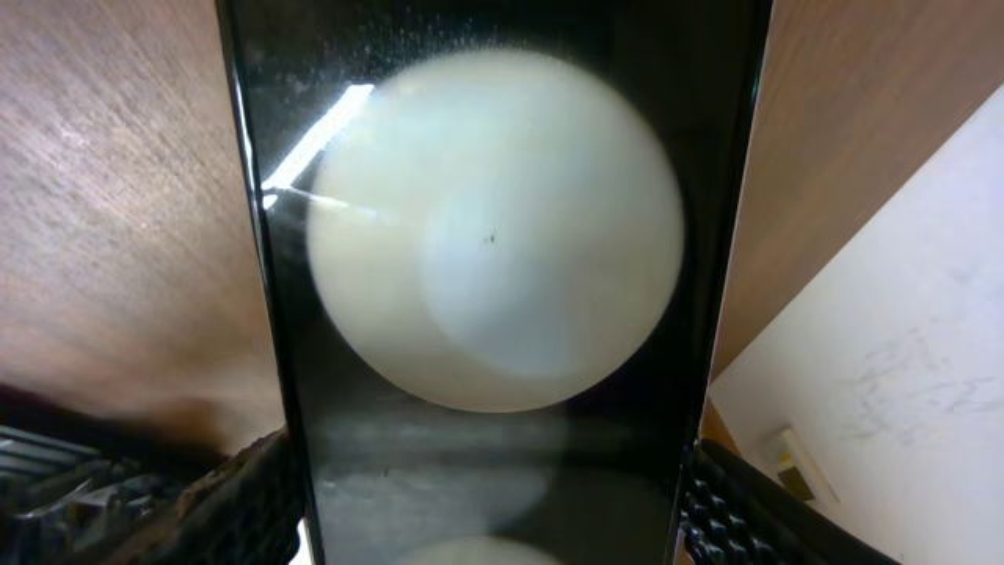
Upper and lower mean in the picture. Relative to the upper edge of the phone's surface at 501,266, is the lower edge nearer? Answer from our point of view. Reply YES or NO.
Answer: NO
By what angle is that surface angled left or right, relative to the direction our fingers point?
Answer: right by 1°
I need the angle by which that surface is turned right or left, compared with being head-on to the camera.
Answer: 0°
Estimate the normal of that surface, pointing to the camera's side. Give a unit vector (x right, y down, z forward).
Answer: [0.01, 0.36, -0.93]
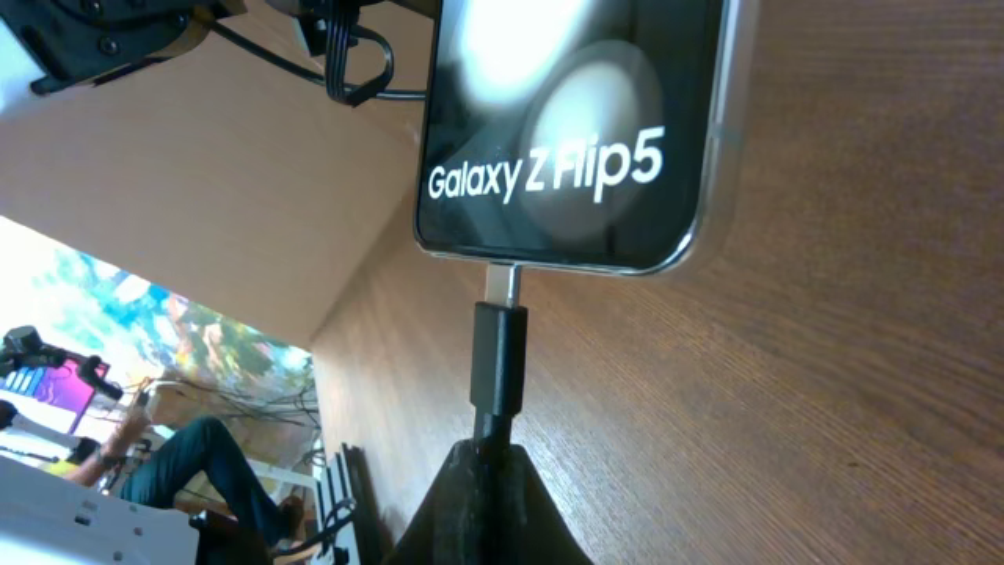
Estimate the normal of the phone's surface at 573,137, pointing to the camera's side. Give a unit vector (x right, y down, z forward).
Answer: [-0.76, -0.07, -0.64]
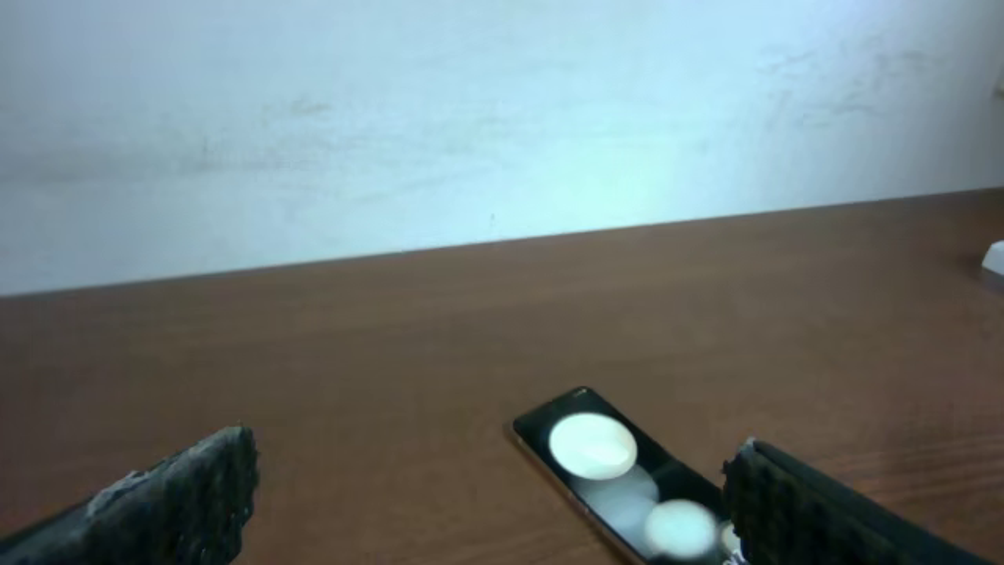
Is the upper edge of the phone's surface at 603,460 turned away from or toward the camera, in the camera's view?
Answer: away from the camera
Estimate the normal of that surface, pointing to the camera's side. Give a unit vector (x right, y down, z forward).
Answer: [-0.05, -0.87, -0.48]
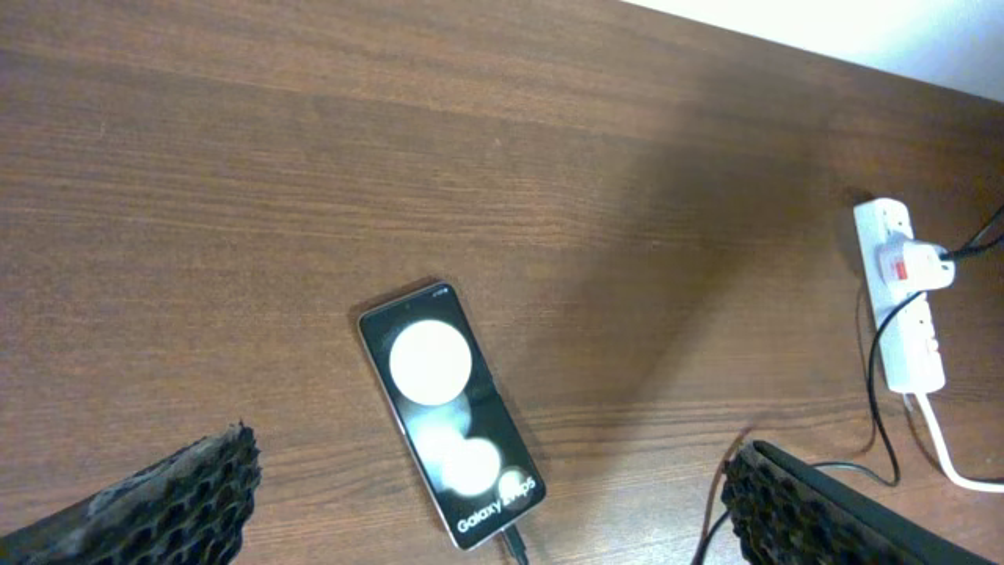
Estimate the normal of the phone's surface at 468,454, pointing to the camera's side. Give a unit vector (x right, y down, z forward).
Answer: [0.35, -0.29, -0.89]
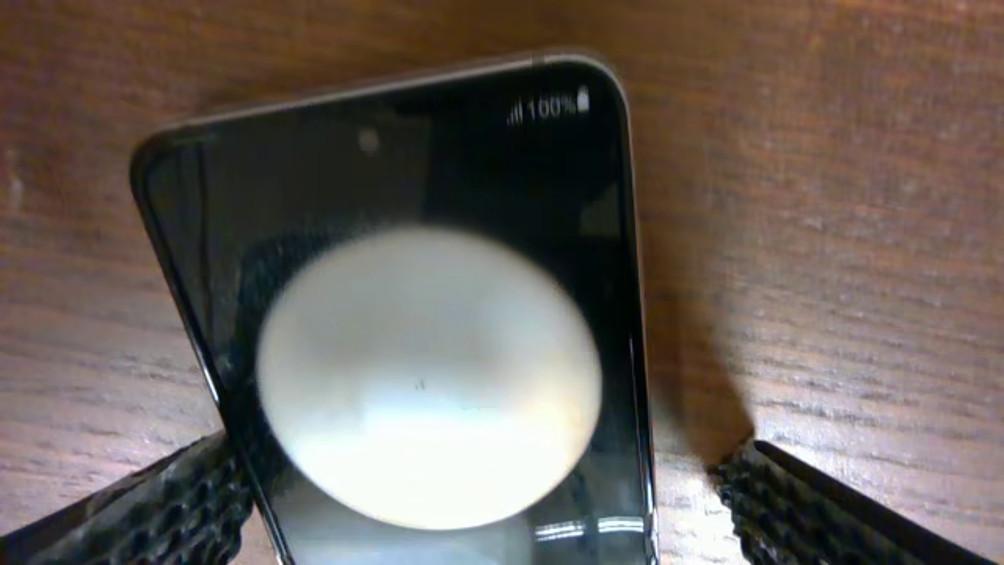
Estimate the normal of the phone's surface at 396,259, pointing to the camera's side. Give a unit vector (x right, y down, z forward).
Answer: [-0.01, 0.17, -0.99]
